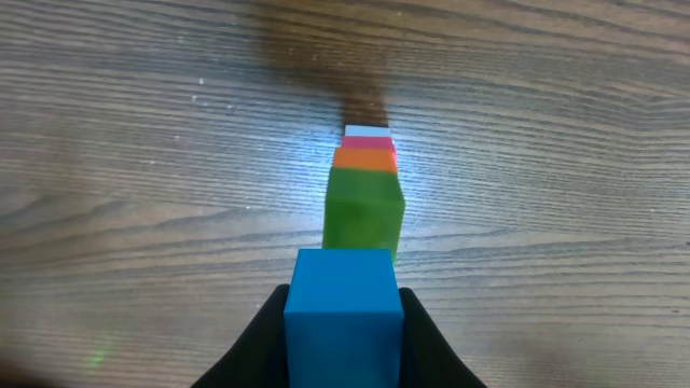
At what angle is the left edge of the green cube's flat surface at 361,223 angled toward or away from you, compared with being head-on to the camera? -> 9 degrees away from me.
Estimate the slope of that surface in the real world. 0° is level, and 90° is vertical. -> 10 degrees.
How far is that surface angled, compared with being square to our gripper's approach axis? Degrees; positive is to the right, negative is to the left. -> -10
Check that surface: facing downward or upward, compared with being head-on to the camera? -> Downward.
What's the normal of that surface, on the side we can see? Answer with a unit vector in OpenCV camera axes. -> (-0.18, 0.38, -0.91)
